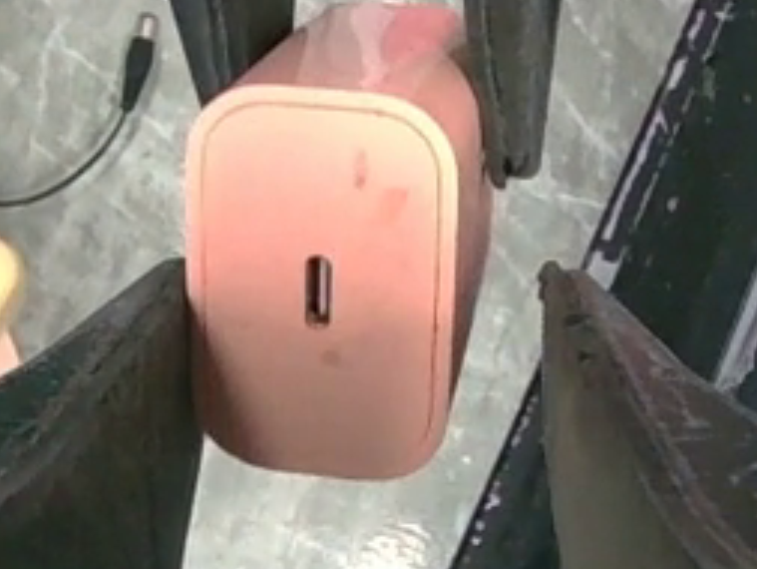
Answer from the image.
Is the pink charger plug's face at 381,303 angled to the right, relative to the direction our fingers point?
no
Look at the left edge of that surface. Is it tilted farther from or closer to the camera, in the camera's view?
farther
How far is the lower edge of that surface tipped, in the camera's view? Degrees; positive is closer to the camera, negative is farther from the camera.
-24
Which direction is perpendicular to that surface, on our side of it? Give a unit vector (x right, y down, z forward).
[-0.16, 0.39, -0.90]
